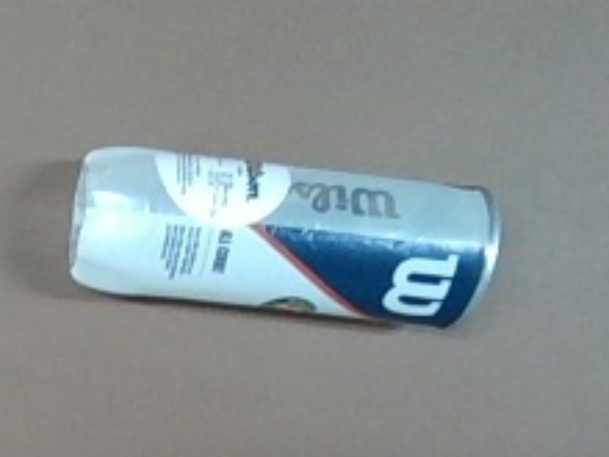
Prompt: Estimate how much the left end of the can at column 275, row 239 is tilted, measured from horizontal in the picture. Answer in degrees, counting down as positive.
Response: -7

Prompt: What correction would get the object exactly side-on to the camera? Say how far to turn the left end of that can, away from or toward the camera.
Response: turn it away from the camera by 15°

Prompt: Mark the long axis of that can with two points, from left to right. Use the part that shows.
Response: column 72, row 215 and column 494, row 266

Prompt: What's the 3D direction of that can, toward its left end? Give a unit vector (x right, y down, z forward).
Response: (-0.95, -0.15, -0.27)

